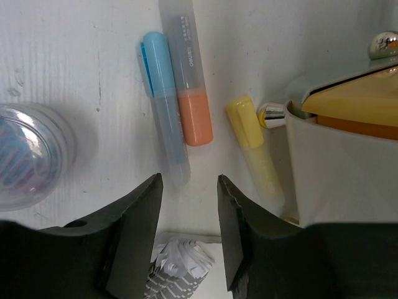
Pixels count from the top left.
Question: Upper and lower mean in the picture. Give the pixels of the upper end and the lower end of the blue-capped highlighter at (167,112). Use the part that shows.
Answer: (150,32) and (183,185)

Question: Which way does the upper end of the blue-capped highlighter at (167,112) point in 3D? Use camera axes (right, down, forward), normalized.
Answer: [-0.17, -0.93, -0.33]

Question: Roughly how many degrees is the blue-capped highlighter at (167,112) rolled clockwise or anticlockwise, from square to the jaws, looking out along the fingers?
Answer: 12 degrees anticlockwise.

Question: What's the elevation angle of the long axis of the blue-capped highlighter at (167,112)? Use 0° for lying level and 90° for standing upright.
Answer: 4 degrees.

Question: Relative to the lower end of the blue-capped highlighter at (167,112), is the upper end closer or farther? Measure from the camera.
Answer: Closer.

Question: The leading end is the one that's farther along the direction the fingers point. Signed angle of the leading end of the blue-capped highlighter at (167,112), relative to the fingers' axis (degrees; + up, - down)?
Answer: 60

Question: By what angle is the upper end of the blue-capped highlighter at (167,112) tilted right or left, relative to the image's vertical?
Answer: 12 degrees left.

